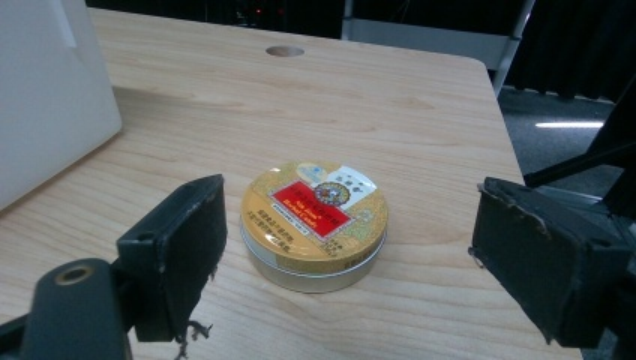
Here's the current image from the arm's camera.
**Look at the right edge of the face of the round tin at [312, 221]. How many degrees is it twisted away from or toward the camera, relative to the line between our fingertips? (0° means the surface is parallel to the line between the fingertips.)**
Away from the camera by 3 deg

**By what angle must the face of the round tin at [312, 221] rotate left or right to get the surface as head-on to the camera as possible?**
Turn it left by 4 deg

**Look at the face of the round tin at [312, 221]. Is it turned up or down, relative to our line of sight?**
Up

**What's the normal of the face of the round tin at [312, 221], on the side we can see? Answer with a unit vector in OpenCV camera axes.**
[0.06, -0.78, -0.62]

